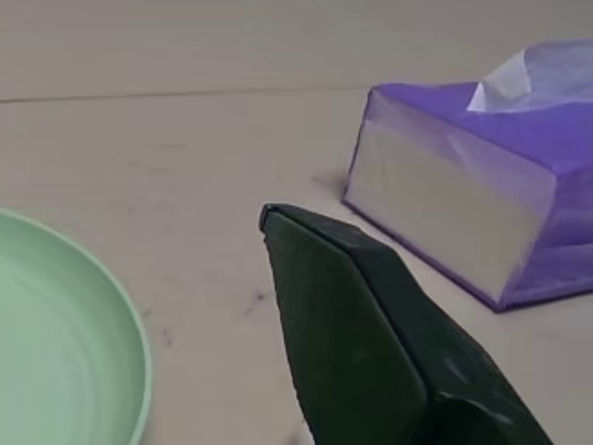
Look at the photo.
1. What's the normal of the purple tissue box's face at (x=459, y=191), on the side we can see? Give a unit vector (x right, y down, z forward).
(-0.80, 0.11, -0.59)
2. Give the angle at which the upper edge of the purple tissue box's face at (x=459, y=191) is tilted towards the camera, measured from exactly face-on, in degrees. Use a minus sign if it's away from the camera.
8
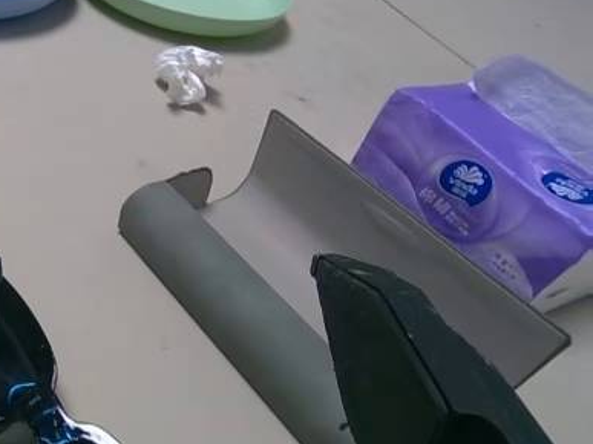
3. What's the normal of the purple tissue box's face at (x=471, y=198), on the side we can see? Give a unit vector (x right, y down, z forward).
(-0.66, 0.08, -0.74)
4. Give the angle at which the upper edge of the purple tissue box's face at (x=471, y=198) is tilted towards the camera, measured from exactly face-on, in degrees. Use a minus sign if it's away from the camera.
4
